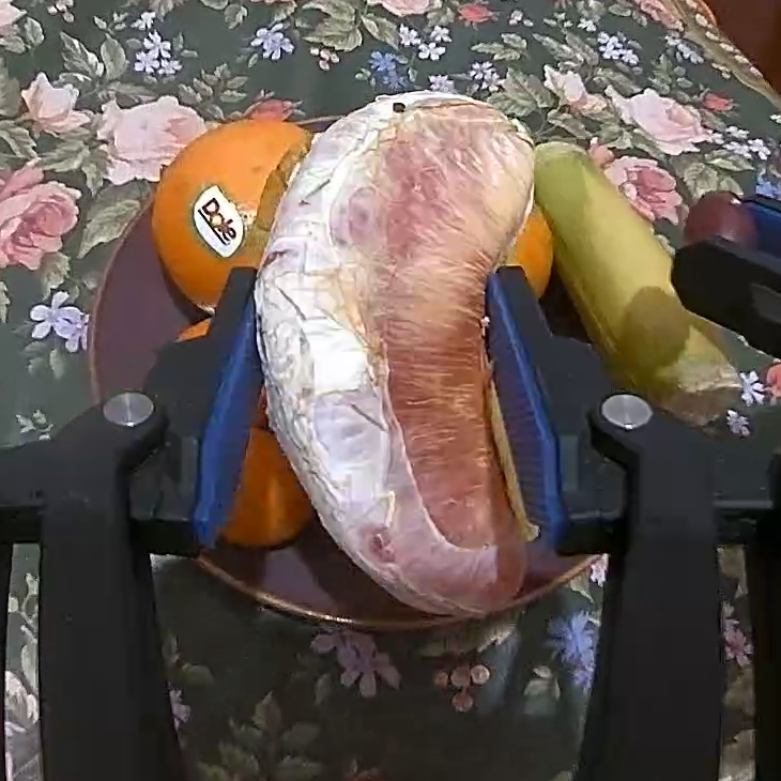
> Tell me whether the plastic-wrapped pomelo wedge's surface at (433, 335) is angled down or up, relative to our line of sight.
Up
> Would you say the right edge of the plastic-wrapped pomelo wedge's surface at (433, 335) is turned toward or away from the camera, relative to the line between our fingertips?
Away
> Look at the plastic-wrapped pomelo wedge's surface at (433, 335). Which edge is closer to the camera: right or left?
Left
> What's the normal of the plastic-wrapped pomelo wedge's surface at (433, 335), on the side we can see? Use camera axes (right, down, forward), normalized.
x=0.40, y=-0.19, z=-0.90
